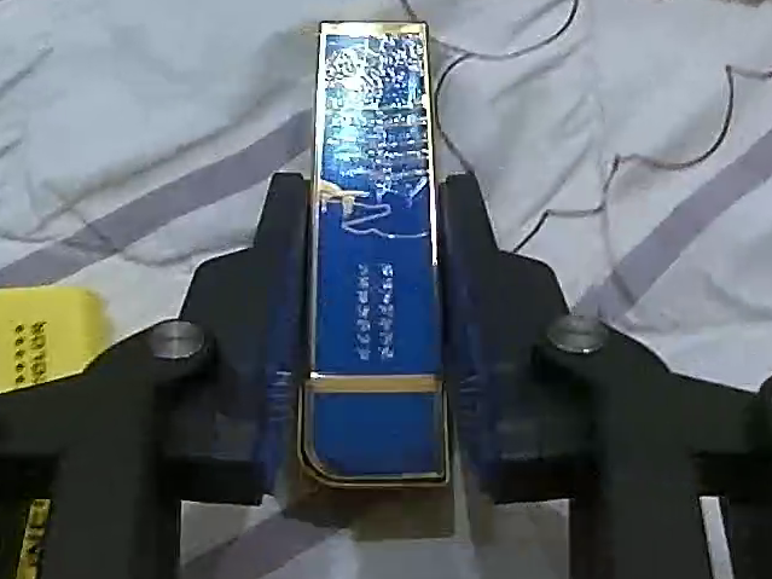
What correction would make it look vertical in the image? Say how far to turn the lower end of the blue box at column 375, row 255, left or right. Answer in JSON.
{"turn": "none", "degrees": 0}
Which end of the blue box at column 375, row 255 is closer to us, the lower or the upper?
the lower end
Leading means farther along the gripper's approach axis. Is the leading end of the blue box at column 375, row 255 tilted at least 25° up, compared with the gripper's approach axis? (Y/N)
Y
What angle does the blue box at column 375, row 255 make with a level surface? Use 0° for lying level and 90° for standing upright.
1°
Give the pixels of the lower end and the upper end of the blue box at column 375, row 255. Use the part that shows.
column 375, row 485 and column 375, row 23
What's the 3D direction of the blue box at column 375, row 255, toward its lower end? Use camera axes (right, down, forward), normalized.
[0.01, 0.96, -0.29]
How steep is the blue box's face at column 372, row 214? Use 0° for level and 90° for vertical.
0°
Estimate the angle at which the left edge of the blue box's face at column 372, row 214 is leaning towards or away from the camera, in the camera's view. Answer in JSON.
{"direction": "away", "degrees": 1}
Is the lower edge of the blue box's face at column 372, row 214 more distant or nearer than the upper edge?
nearer
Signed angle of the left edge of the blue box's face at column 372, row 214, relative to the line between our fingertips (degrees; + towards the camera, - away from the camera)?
-1
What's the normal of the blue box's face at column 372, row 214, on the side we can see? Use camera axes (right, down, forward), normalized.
[0.00, -0.30, -0.95]
